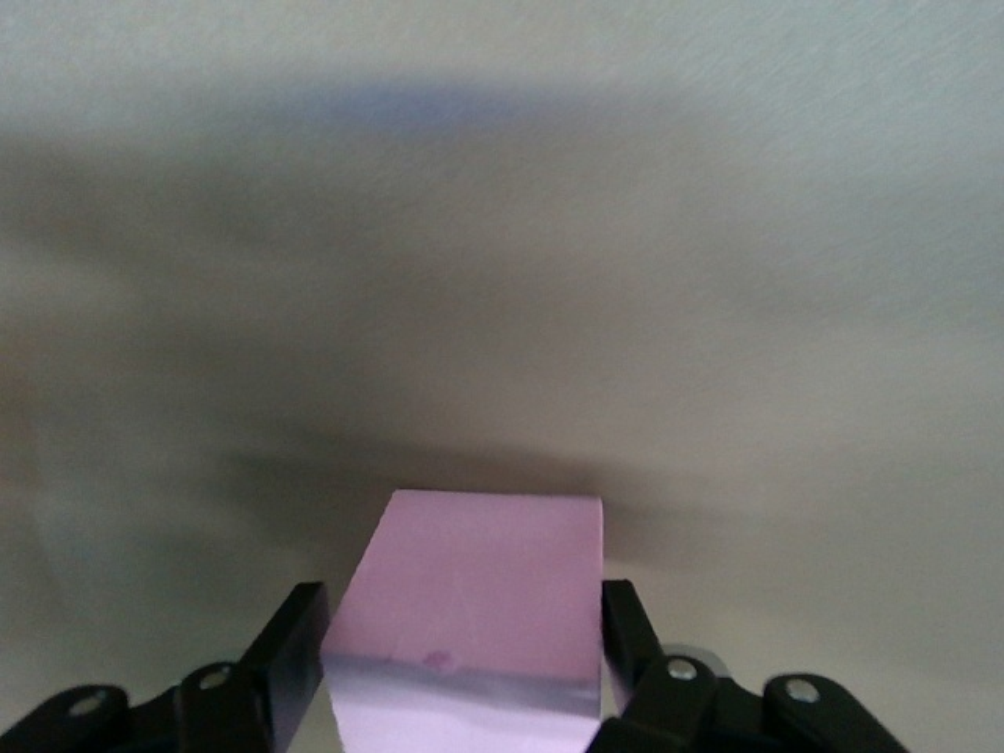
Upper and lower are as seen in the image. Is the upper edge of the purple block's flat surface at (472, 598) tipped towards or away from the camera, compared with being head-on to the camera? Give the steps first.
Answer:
Normal (right, down, forward): x=-0.02, y=-0.90, z=-0.43
Result: Away from the camera.
